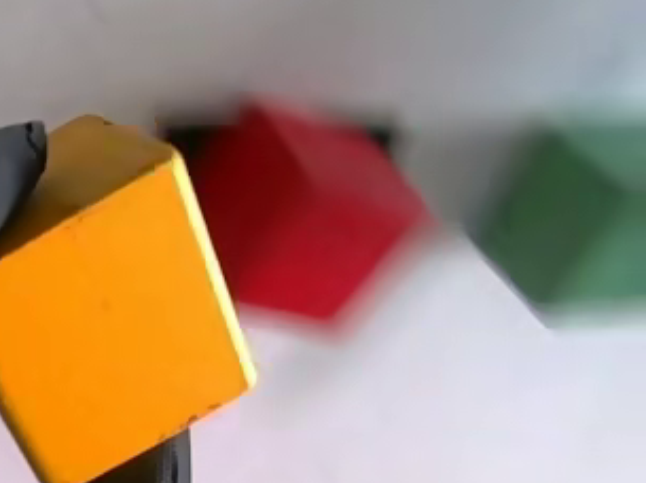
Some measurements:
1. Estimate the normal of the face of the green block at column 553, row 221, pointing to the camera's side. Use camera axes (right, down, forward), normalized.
x=-0.88, y=-0.09, z=-0.47
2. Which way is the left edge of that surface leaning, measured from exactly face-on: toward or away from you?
Away from me.
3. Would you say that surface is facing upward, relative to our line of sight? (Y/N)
Y
